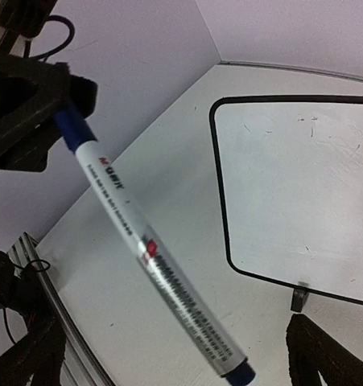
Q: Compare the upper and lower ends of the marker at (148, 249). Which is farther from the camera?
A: The upper end
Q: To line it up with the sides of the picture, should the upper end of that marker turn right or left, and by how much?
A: Turn it right by 34 degrees
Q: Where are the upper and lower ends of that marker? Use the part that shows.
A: (61, 107) and (246, 385)
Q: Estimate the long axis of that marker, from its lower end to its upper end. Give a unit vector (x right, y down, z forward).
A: (-0.57, -0.78, 0.25)
